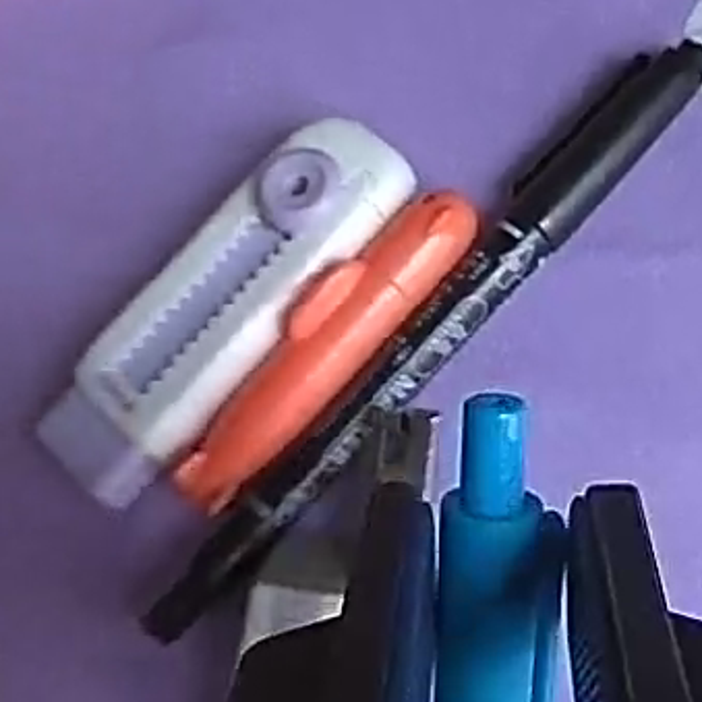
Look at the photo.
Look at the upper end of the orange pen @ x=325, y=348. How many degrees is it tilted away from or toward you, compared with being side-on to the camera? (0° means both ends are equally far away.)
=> 0°
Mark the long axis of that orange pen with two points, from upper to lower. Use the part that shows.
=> x=461, y=196 and x=189, y=499
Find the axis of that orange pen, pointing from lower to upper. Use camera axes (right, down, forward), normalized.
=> x=0.67, y=-0.75, z=0.02
